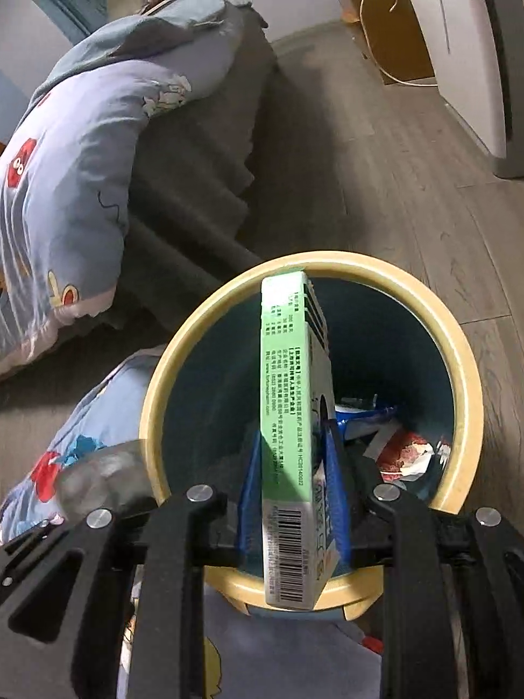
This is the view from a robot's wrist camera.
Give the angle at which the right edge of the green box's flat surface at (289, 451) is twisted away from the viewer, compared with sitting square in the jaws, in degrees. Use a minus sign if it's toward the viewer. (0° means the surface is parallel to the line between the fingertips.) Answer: -16
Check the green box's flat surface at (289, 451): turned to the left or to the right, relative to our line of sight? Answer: Left.
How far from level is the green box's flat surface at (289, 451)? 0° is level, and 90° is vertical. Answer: 13°.
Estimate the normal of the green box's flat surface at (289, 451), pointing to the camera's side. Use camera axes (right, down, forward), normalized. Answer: (-0.36, -0.26, -0.89)
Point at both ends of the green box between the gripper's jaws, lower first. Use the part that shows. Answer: (298, 611) and (291, 271)
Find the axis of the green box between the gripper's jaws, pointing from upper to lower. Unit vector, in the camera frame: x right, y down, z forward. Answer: (-0.01, 0.96, -0.28)
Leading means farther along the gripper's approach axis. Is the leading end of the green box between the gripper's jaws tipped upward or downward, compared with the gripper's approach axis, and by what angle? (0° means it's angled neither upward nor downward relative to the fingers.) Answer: Up by 59°.
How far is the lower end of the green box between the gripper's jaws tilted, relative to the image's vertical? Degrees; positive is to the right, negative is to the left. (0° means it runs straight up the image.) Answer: 1
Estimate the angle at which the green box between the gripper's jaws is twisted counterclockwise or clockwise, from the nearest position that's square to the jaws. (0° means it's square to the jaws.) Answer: CCW by 1°.
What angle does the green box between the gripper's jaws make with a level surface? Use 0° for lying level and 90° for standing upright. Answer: 10°.
